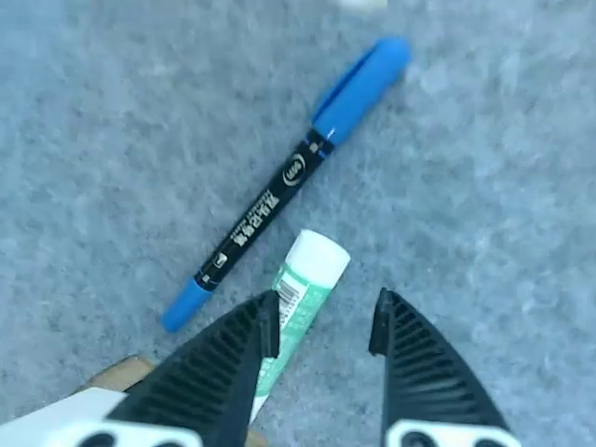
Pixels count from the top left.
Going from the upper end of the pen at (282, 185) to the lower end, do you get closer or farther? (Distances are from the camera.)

Farther.

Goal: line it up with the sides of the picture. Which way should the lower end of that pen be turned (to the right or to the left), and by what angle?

Turn it 38 degrees to the right.

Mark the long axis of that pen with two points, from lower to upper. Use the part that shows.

(167, 330) and (400, 36)

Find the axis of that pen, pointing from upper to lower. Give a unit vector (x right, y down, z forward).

[-0.62, 0.75, 0.24]

